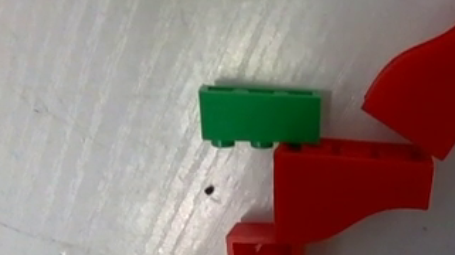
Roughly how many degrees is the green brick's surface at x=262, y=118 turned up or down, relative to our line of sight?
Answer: 11 degrees down
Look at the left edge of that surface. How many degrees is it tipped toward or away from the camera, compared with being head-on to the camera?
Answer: 6 degrees away
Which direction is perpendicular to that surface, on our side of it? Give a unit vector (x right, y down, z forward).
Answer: x=-0.16, y=0.20, z=-0.97
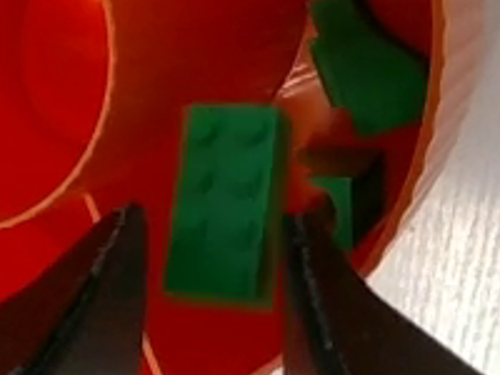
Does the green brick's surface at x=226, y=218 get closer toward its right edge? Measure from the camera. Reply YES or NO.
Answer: YES
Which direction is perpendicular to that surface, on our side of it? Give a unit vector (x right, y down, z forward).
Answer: x=-0.28, y=-0.20, z=-0.94
